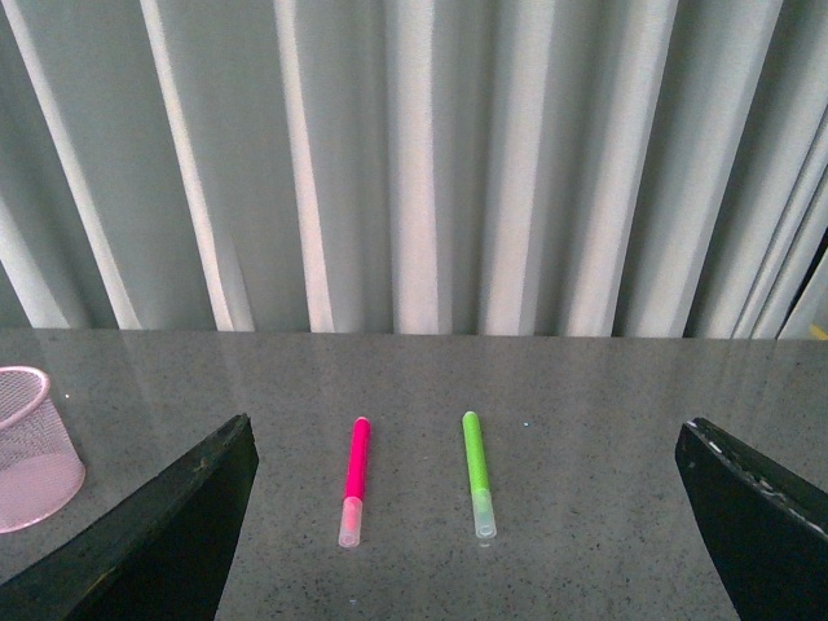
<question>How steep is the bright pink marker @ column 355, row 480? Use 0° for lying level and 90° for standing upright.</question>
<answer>3°</answer>
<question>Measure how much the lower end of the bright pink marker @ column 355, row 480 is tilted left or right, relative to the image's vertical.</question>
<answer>7° left</answer>
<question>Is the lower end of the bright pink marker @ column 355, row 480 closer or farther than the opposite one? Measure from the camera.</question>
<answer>closer</answer>
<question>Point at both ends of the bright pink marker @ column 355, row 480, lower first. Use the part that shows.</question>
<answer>column 347, row 548 and column 364, row 417</answer>
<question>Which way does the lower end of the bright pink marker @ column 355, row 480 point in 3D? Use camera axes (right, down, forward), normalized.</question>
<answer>(-0.01, 0.50, -0.86)</answer>
